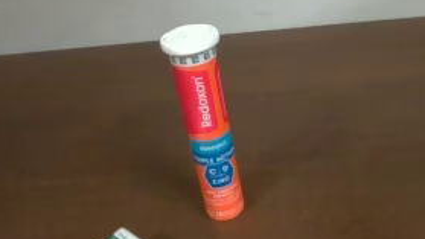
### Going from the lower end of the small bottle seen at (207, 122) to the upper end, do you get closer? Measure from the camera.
Yep.

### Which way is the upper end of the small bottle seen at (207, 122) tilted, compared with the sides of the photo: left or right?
Left.

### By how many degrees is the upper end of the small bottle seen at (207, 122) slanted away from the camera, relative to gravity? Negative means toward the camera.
-3

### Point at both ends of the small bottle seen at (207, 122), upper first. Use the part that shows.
(184, 25) and (229, 219)

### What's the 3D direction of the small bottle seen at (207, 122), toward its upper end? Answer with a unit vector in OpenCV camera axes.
x=-0.18, y=-0.80, z=-0.58

